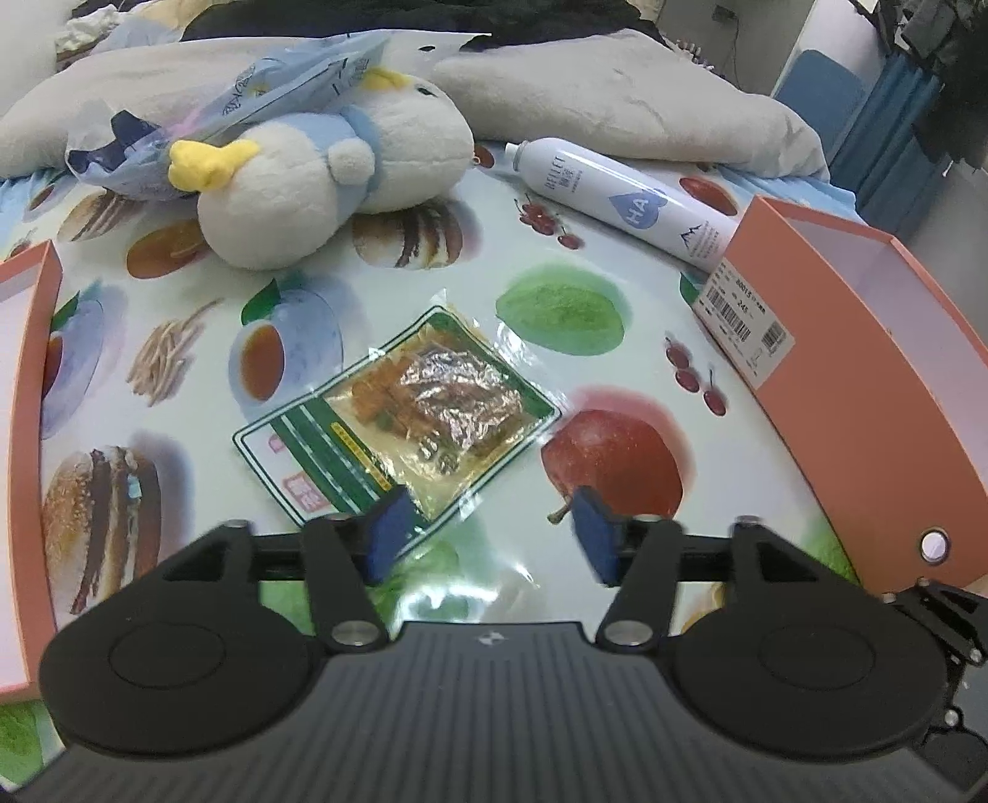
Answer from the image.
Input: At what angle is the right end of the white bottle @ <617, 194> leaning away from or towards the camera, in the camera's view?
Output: 0 degrees
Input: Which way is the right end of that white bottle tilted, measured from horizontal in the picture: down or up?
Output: Down
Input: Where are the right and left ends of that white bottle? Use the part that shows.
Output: <724, 251> and <505, 147>
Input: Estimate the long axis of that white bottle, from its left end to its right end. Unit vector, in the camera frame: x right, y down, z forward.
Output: (0.90, 0.44, -0.05)
